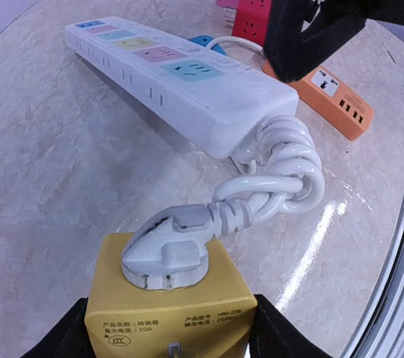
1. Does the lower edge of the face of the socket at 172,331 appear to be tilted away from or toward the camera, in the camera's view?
Away
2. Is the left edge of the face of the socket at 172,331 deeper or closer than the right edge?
Closer
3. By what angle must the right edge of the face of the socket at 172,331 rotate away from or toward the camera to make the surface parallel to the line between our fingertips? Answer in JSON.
{"turn": "toward", "degrees": 6}
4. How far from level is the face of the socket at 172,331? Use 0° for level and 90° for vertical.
31°
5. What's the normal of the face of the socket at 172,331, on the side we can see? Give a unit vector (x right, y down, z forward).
[0.23, 0.23, -0.95]
